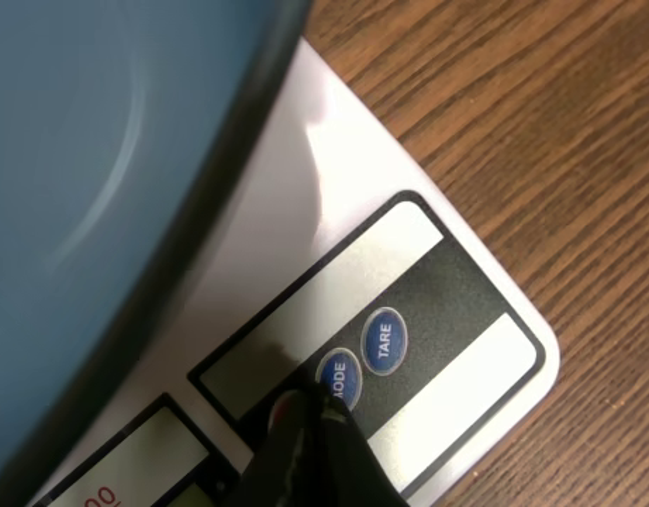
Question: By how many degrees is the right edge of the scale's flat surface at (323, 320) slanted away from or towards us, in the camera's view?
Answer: 6 degrees away from us.

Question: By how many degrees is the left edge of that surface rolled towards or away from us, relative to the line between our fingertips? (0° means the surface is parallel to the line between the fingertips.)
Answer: 6 degrees towards us.

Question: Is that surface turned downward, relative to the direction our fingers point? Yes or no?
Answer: No.

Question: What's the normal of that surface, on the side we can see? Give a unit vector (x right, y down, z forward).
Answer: (0.11, -0.04, -0.99)

